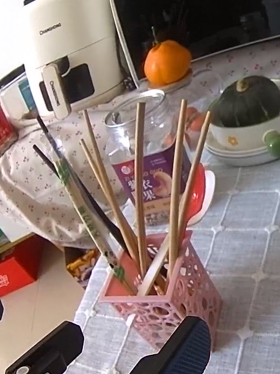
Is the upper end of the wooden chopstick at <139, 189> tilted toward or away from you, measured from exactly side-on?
toward

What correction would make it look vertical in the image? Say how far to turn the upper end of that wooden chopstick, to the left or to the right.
turn it right by 1°

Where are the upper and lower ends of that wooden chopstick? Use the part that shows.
<141, 101> and <145, 277>

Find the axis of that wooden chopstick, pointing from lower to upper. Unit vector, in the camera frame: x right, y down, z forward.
[-0.03, -0.95, -0.30]

